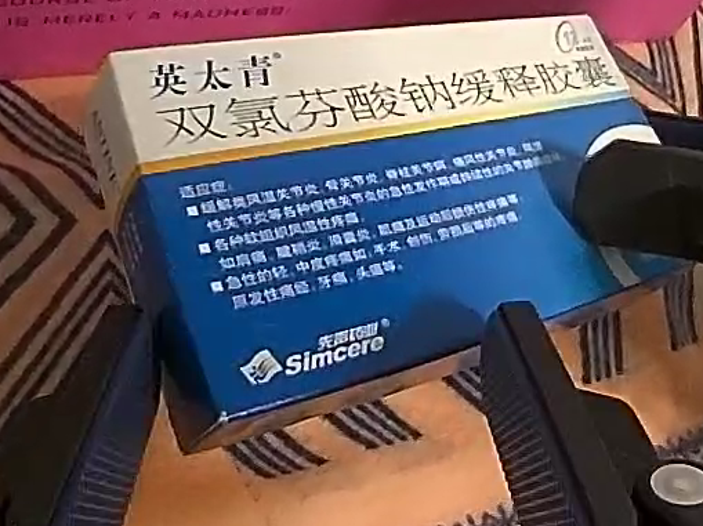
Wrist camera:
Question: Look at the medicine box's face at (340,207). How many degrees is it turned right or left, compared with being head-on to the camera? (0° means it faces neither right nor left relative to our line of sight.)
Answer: Right by 24 degrees

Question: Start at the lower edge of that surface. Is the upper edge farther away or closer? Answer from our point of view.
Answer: Farther away

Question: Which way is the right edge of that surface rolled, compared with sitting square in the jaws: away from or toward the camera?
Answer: Away

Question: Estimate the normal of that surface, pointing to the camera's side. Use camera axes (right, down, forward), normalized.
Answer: (0.38, -0.36, -0.85)

